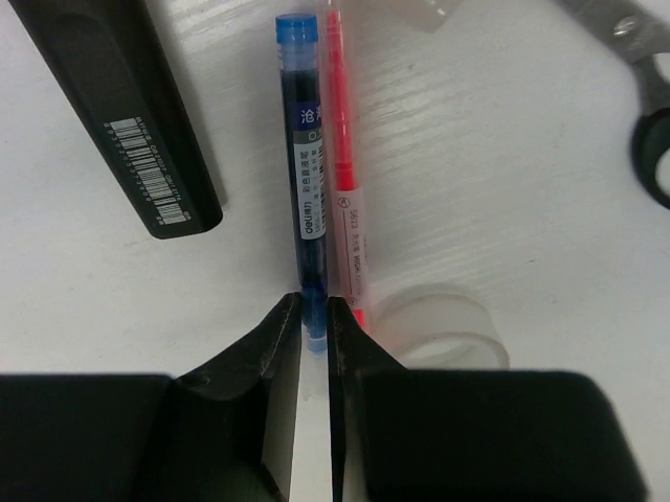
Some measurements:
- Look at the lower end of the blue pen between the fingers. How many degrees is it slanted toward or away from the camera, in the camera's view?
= away by 32 deg
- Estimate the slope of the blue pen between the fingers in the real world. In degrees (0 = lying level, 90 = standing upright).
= 1 deg
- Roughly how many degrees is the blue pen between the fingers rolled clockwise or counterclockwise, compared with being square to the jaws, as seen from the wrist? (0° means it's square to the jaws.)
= counterclockwise by 1 deg
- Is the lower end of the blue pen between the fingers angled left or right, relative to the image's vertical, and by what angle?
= right by 3 deg
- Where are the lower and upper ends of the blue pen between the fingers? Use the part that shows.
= (317, 352) and (297, 14)
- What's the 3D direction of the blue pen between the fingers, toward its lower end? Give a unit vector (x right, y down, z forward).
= (0.02, 0.81, 0.58)
